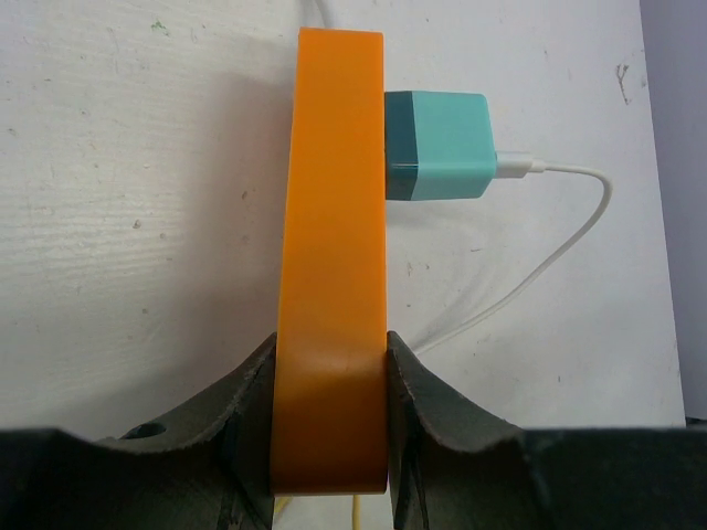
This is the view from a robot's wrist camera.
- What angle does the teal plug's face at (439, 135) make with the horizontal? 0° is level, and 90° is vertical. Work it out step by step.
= Normal (right, down, forward): [0.14, -0.29, -0.95]
Up: [0.62, -0.07, -0.78]
Result: 32 degrees
